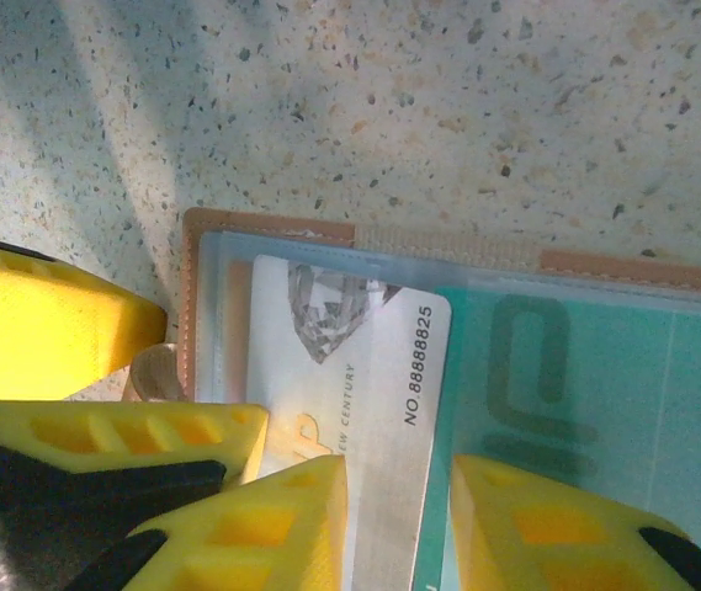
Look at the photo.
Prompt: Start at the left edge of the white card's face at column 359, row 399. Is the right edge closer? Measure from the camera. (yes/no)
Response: yes

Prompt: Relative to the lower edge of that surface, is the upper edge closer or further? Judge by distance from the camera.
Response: closer

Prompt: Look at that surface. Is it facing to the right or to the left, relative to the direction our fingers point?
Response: left

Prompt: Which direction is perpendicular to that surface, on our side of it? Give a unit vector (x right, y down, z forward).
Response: (-0.59, 0.07, -0.81)

